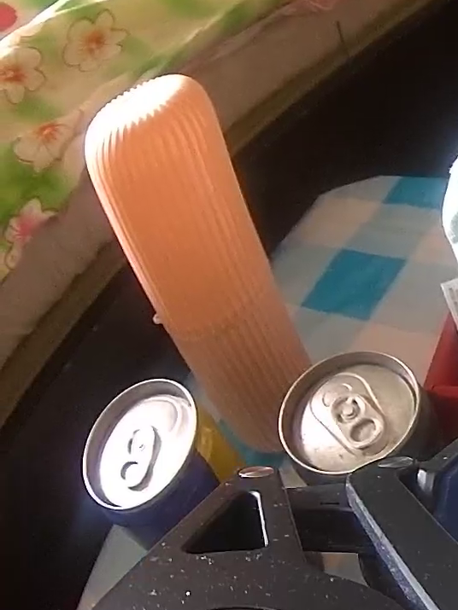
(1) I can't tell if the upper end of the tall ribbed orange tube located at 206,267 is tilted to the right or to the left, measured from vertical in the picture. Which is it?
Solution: left
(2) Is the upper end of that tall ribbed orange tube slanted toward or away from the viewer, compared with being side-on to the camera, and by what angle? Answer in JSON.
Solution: {"direction": "toward", "degrees": 33}
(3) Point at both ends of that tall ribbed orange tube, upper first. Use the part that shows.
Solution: 153,78 and 285,447
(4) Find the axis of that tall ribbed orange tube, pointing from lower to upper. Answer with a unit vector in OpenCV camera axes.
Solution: (-0.32, -0.76, -0.56)
